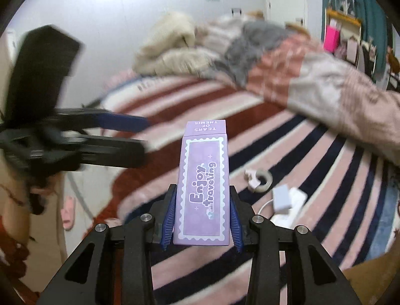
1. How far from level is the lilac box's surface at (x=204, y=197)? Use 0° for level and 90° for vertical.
14°
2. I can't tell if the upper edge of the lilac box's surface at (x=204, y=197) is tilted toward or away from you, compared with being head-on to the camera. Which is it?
Away from me
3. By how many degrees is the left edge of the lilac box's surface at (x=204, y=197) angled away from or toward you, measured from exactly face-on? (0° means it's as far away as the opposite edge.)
Away from me by 4°
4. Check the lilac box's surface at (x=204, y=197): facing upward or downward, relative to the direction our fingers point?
Upward
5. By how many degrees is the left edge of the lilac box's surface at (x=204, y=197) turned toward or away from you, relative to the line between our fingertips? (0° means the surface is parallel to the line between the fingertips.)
Away from me by 6°
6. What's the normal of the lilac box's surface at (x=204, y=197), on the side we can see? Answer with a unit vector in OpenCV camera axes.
(-0.10, -0.46, -0.88)
